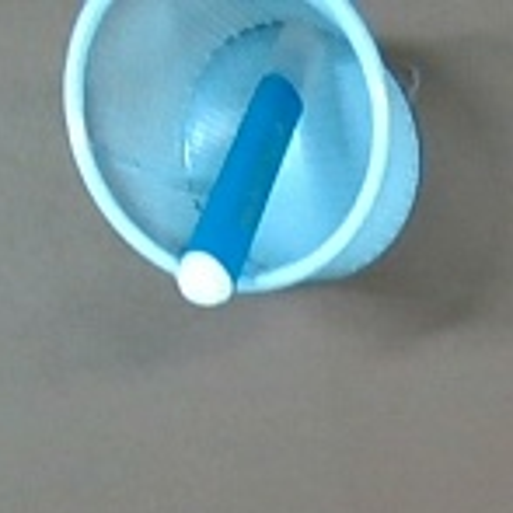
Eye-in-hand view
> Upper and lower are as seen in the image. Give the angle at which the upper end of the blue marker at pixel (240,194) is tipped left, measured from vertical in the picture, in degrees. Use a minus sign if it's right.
-22
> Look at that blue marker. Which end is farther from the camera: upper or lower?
upper
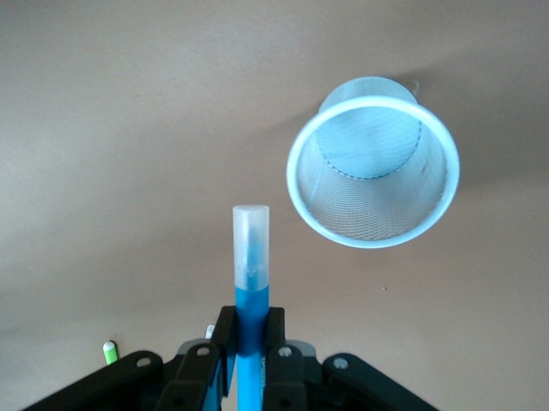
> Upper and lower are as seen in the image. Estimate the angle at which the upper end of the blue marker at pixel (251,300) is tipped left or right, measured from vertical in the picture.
0 degrees
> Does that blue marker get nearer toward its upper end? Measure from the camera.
yep
